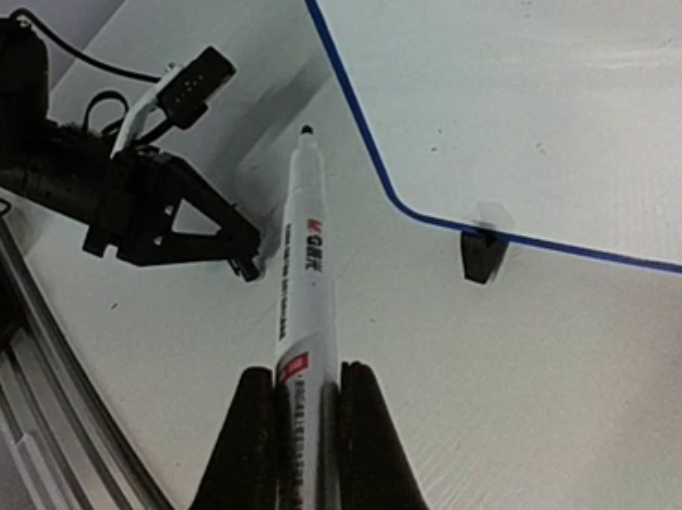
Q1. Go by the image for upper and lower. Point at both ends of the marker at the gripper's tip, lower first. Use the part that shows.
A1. <308, 509> and <305, 127>

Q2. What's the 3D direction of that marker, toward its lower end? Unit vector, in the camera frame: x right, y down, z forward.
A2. x=0.05, y=0.63, z=-0.77

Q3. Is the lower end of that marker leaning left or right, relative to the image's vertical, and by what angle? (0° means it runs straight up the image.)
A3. right by 1°

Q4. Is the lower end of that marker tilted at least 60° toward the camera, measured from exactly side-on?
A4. no

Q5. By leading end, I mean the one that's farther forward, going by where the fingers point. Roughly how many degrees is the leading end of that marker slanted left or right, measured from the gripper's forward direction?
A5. 0°

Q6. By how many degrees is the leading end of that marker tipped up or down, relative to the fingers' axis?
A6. down by 4°

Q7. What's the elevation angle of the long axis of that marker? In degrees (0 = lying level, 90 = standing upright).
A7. 23°

